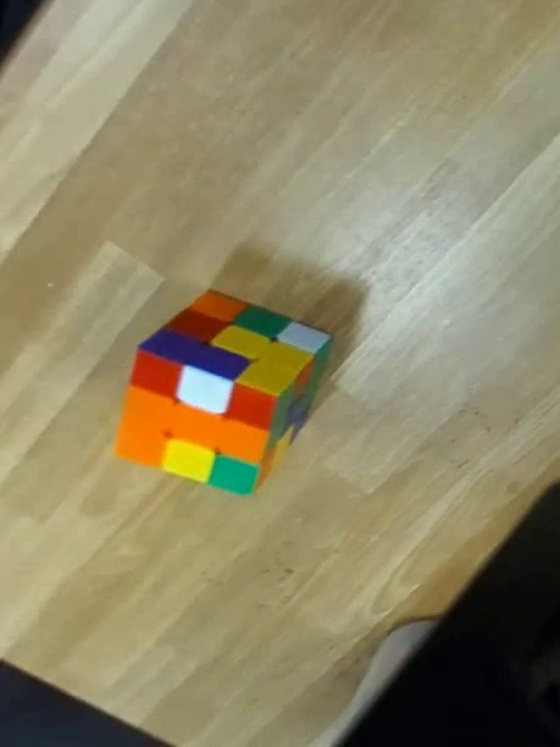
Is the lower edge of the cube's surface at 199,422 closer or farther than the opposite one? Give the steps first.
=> Normal (right, down, forward): x=-0.43, y=0.46, z=-0.78
Result: Farther.
